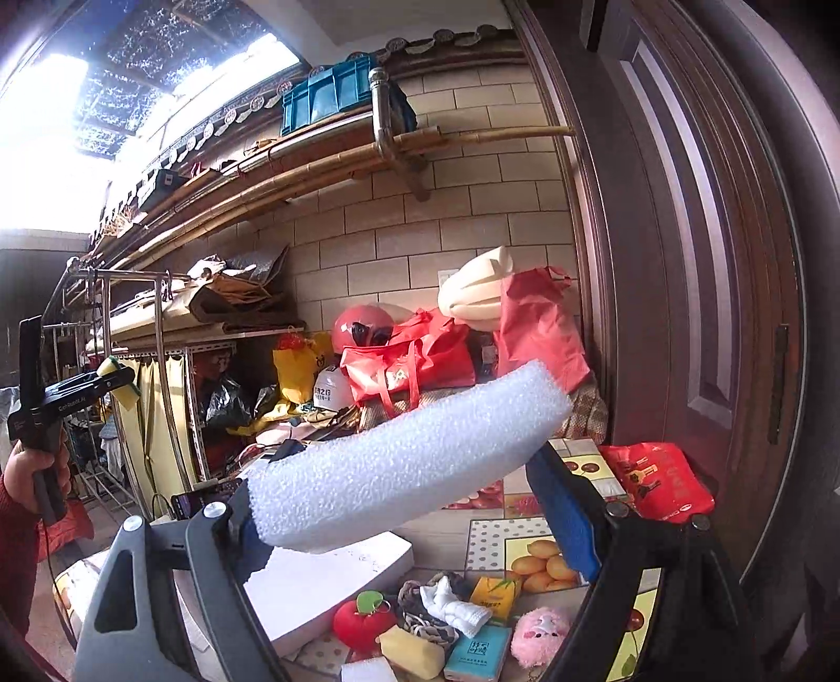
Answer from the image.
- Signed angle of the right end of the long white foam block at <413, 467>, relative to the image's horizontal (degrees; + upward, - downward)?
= 24
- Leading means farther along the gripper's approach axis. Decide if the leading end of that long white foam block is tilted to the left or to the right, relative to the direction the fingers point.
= to the right
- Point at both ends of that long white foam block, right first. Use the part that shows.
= <564, 390> and <255, 526>
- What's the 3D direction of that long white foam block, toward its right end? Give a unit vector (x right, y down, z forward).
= (0.90, -0.35, 0.24)
